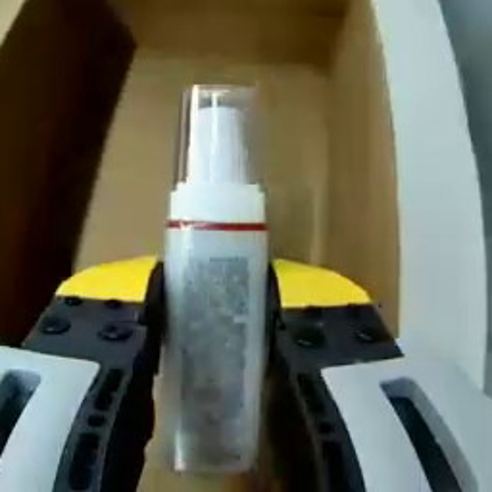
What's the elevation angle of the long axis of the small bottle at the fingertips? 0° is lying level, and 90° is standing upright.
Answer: 8°
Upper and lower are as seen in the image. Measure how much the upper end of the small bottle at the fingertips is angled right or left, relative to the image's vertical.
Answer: 1° right
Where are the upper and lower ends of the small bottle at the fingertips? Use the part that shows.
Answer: (x=219, y=86) and (x=212, y=473)
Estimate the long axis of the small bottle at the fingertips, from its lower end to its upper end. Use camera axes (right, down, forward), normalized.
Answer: [0.00, -1.00, 0.06]
